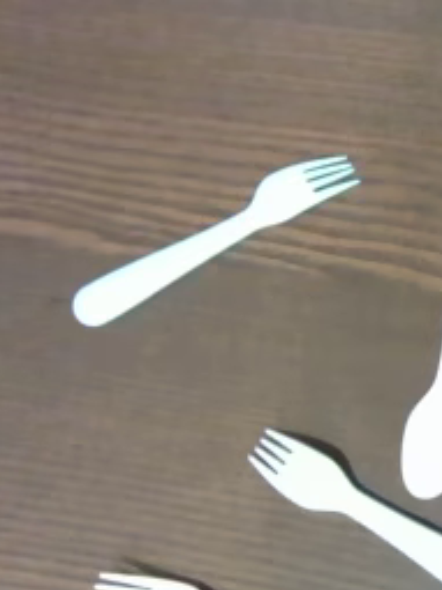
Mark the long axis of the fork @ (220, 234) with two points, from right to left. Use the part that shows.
(349, 159) and (77, 317)
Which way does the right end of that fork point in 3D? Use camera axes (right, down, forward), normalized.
x=0.79, y=-0.54, z=-0.29
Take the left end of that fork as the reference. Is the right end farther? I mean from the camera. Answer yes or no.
no
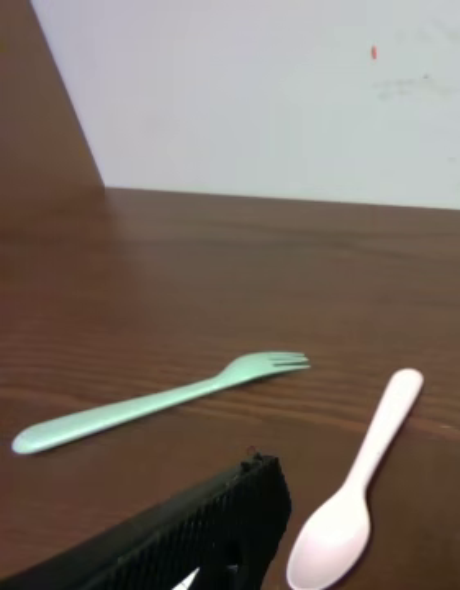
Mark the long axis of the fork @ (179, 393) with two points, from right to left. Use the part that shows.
(304, 352) and (12, 449)
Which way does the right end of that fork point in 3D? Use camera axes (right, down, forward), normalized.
x=0.96, y=-0.29, z=0.04
